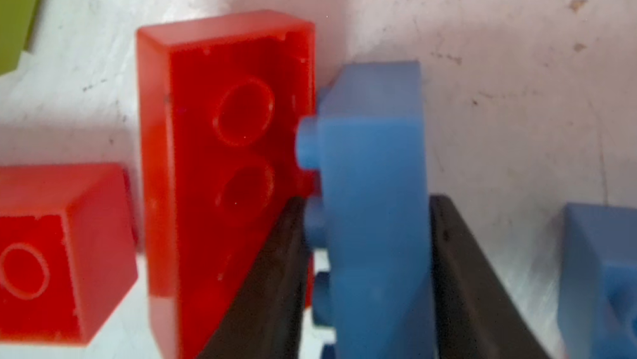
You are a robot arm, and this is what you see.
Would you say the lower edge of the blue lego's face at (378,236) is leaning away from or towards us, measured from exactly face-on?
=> Away.
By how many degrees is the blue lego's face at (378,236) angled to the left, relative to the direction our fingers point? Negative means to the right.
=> 6
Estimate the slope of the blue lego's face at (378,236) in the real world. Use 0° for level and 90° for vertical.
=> 2°.
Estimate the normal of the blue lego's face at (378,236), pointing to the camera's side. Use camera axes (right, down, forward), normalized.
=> [-0.18, 0.49, -0.85]
